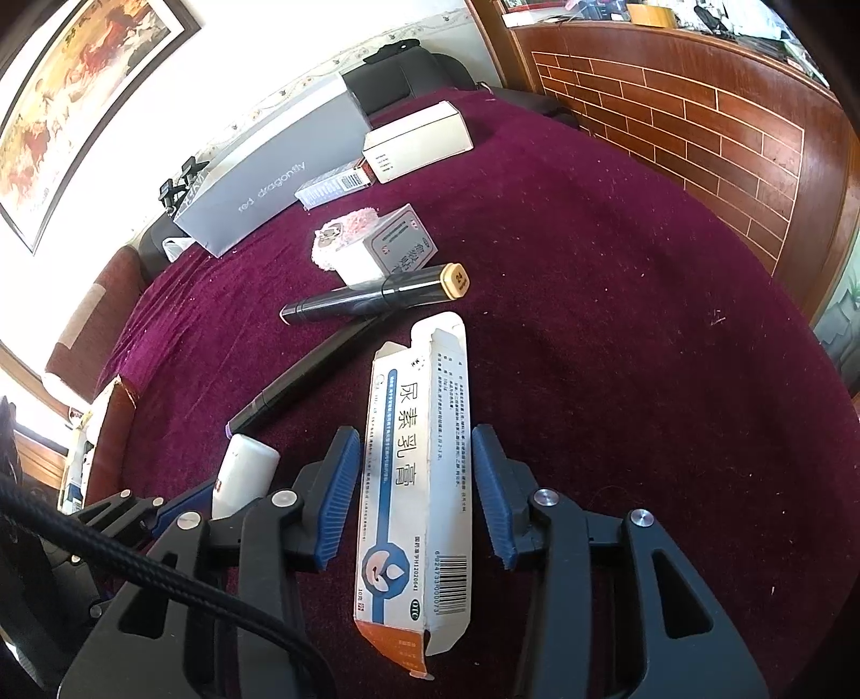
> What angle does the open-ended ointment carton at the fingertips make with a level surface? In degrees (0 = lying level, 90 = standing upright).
1 degree
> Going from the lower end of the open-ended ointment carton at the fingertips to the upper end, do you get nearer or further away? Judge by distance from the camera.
further away
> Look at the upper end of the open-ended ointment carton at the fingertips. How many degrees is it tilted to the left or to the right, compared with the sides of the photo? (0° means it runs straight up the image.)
right by 3 degrees
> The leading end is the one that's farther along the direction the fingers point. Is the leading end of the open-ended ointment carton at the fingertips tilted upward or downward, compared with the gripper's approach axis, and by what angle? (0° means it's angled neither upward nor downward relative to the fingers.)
up by 40 degrees
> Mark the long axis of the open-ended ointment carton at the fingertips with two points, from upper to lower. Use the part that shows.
<423, 310> and <405, 678>
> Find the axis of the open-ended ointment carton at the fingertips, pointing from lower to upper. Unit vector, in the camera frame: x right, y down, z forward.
(0.02, -0.81, 0.58)
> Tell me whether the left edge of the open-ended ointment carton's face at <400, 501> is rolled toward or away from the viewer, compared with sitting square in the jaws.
away
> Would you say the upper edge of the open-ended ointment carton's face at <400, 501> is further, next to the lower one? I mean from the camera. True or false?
true
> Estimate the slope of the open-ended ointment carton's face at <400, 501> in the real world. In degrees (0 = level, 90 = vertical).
9 degrees
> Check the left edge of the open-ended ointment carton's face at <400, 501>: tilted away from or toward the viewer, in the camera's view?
away
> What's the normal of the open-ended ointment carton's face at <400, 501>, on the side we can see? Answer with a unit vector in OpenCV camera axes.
(-0.51, -0.51, -0.69)
